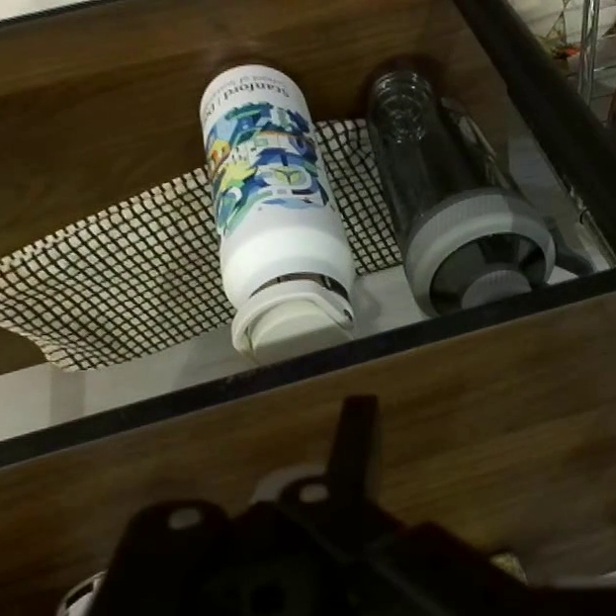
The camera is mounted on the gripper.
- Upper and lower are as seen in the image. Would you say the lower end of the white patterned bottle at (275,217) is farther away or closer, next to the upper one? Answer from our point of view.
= closer
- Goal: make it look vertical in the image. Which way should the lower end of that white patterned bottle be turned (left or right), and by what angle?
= turn it 12° left
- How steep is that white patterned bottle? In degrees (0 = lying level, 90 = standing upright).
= 87°
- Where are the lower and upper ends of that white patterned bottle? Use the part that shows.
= (304,356) and (244,65)
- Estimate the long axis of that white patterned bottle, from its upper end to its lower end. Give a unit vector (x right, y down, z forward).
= (0.15, 0.72, -0.68)
